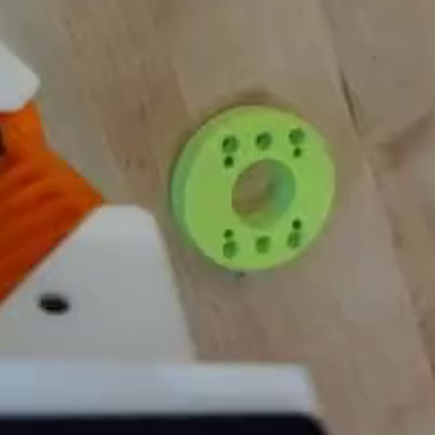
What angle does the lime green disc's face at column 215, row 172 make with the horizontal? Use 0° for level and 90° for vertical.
1 deg
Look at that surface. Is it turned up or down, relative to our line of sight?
down
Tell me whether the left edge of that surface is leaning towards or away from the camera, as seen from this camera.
towards
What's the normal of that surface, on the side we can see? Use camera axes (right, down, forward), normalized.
x=0.47, y=0.31, z=-0.82
